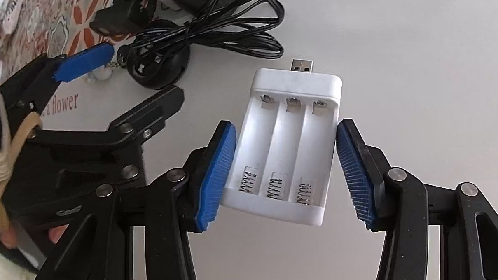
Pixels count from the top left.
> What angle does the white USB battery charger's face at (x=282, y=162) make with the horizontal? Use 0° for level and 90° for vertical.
19 degrees
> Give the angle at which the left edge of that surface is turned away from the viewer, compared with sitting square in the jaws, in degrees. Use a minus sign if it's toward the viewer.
7
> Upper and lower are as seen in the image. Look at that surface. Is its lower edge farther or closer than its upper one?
Closer
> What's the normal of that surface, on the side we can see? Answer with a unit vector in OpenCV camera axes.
[-0.26, -0.23, -0.94]
